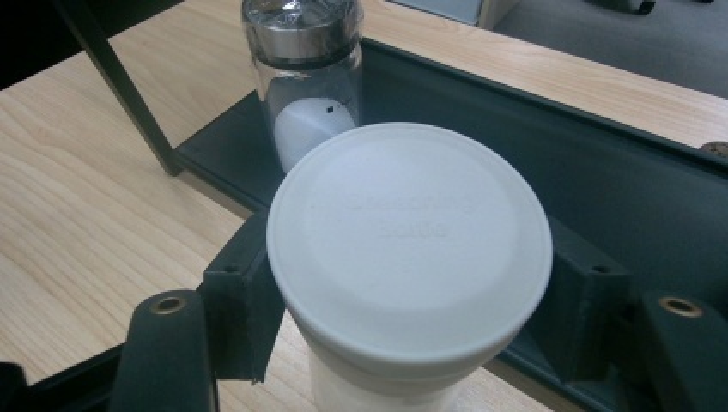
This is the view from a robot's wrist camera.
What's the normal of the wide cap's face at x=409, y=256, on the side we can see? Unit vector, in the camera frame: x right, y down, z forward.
x=0.01, y=-0.58, z=-0.81
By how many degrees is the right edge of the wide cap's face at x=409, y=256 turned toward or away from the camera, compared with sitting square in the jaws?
0°
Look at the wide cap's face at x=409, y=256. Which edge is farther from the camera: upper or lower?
Upper
